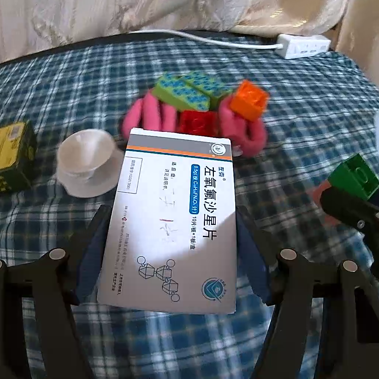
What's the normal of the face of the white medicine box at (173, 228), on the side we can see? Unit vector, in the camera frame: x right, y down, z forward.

(0.13, -0.40, -0.91)

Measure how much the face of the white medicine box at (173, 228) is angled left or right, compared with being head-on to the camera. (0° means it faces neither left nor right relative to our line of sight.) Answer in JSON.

{"direction": "right", "degrees": 4}

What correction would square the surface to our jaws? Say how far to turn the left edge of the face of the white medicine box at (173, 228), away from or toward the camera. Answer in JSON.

{"turn": "away", "degrees": 3}

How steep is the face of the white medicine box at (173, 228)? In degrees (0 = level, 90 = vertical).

9 deg

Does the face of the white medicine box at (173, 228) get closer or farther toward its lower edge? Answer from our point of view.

closer

